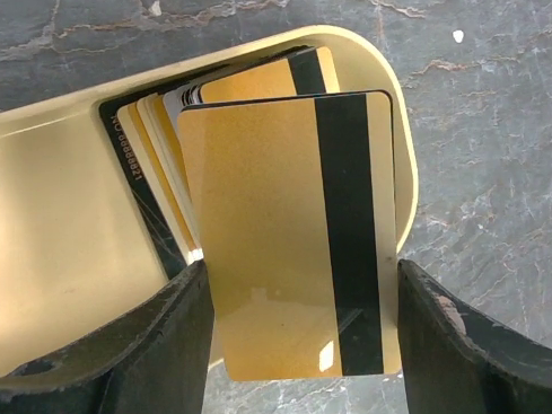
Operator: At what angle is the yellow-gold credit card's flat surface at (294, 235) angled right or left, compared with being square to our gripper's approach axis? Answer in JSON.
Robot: {"direction": "right", "degrees": 1}
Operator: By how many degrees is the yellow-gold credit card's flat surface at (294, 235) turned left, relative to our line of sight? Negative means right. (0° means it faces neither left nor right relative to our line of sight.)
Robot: 1
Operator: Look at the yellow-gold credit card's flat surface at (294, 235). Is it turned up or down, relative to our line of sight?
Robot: Down.
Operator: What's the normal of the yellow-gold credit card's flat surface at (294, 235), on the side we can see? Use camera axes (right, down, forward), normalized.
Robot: [-0.05, 0.32, -0.95]
